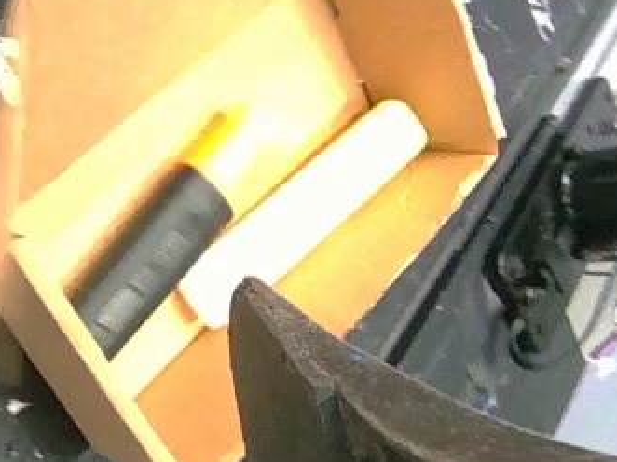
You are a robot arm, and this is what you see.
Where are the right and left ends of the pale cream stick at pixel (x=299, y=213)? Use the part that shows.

(x=416, y=116) and (x=188, y=305)

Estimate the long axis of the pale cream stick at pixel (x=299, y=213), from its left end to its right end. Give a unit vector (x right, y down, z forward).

[0.65, -0.56, 0.52]

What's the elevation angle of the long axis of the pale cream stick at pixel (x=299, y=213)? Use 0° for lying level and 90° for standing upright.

12°

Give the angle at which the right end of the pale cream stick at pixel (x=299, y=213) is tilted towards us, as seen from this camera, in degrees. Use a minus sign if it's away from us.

-33

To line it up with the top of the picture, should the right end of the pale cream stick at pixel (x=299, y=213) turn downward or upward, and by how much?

turn it downward by 40°

